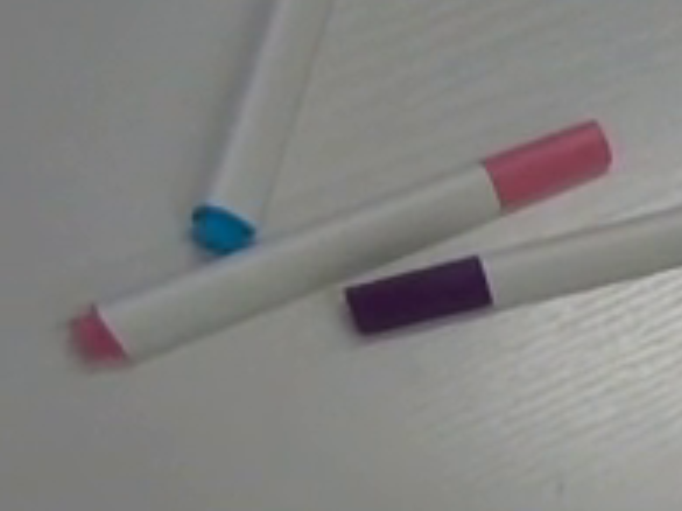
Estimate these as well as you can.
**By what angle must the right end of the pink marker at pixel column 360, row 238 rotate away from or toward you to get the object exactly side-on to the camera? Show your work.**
Ends: right column 606, row 140; left column 78, row 350
Axis, left to right (right, down, forward): (0.90, -0.43, 0.05)
Result: turn it 4 deg toward me

